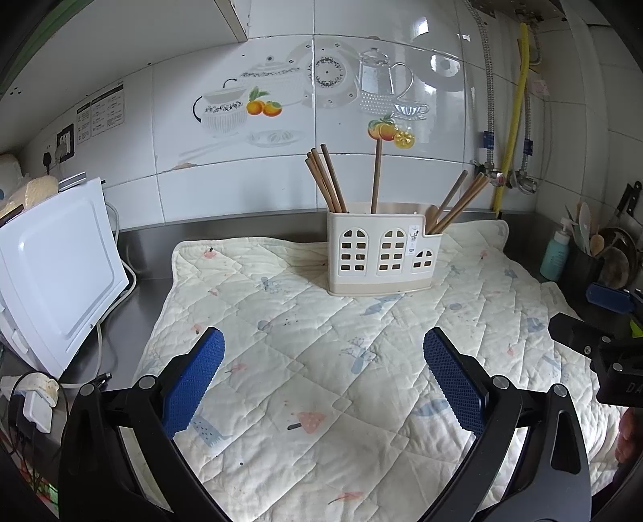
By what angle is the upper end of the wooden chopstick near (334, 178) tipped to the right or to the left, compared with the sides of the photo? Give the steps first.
Ends: upper (322, 143); lower (345, 213)
Result: to the left by 18°

